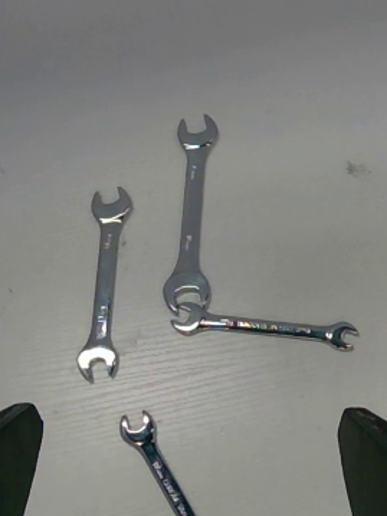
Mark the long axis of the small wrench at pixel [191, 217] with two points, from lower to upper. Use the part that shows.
[184, 313] and [199, 114]

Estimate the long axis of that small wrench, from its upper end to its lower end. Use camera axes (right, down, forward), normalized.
[-0.07, 0.90, -0.42]

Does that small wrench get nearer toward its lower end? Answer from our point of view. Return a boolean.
true

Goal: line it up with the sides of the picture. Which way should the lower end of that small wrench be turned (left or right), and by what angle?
turn it 4 degrees right

